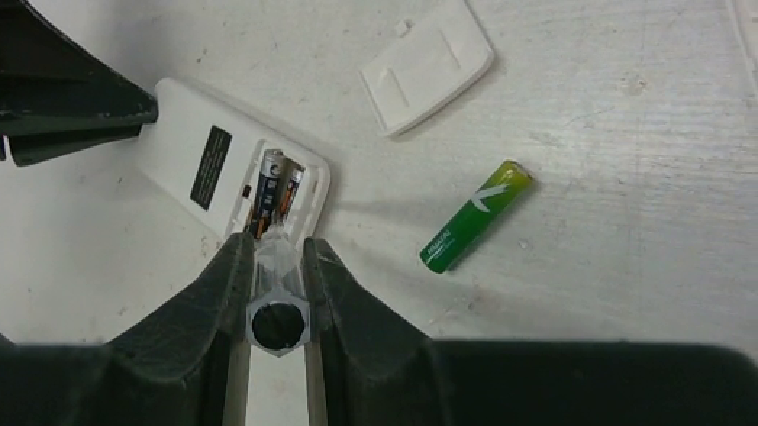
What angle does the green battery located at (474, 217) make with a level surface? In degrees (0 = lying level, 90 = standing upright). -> 0 degrees
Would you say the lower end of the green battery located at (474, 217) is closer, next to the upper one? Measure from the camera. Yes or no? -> No
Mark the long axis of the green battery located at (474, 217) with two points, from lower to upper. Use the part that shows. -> (428, 267) and (521, 166)
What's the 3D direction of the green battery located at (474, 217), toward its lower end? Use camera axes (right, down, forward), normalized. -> [-0.59, 0.72, 0.37]
